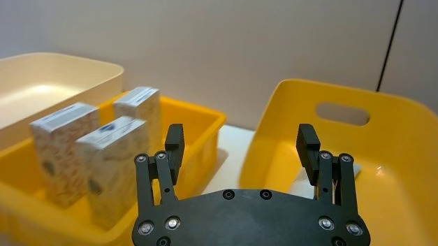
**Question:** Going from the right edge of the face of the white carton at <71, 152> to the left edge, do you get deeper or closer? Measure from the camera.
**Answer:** Closer

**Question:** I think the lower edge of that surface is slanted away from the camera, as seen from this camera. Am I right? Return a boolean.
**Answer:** True

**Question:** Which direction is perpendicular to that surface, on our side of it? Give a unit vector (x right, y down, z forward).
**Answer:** x=0.91, y=0.22, z=-0.36

